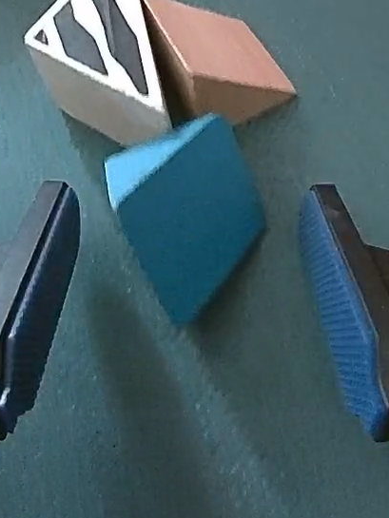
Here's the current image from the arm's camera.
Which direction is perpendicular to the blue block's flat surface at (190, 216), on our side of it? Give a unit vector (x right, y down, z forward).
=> x=0.70, y=0.17, z=-0.70
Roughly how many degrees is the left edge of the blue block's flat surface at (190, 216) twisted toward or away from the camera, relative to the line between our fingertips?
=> 43° toward the camera
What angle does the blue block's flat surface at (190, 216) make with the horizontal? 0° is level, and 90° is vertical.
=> 58°
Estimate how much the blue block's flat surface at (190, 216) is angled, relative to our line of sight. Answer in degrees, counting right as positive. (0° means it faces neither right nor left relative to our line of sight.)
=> 44
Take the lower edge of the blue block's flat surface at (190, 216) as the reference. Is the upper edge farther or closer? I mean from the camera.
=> closer
